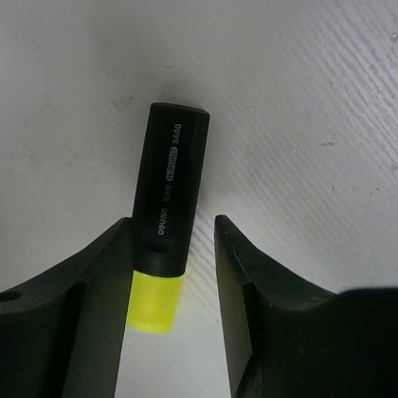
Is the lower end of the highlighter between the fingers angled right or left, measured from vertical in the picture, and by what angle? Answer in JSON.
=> {"direction": "left", "degrees": 6}
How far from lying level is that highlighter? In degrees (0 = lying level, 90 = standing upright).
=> 8°
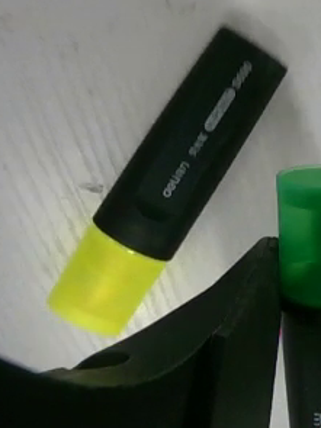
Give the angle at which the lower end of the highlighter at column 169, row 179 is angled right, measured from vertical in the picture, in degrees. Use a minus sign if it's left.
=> -33
